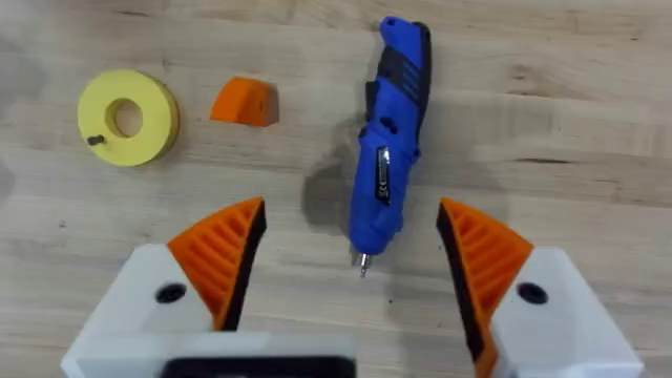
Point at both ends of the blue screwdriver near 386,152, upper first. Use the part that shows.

413,19 and 361,276

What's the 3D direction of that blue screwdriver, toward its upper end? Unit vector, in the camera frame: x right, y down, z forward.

(0.19, -0.98, -0.08)

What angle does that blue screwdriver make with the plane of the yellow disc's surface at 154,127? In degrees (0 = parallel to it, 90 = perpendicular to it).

4 deg

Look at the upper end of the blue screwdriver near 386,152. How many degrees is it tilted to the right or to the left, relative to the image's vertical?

Right by 11 deg

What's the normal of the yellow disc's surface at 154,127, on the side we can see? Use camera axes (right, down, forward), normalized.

(-0.06, 0.14, -0.99)

